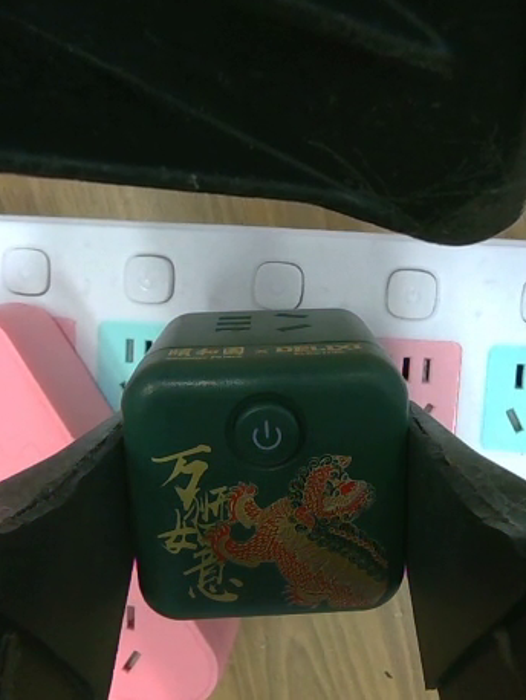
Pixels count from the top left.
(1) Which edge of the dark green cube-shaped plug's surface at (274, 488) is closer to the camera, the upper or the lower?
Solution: Upper
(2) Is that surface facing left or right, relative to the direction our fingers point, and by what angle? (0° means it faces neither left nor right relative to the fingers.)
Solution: 3 degrees right
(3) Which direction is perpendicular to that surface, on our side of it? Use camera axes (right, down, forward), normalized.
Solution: [-0.01, 0.19, -0.98]
